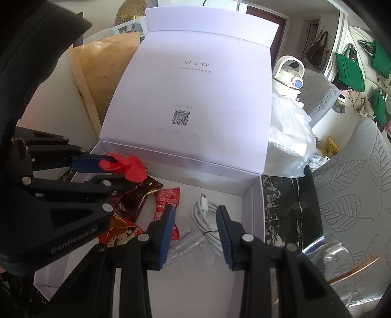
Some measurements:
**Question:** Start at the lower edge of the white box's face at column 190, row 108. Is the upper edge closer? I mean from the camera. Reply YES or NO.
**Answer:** NO

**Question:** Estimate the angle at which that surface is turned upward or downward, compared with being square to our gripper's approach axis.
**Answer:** 16 degrees upward

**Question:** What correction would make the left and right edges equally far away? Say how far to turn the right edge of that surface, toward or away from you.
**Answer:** turn it 4 degrees away from me

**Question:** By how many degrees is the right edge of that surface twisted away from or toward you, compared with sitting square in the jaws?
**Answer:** 3 degrees toward me

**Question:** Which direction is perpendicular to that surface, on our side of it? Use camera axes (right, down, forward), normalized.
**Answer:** x=-0.04, y=-0.09, z=-1.00

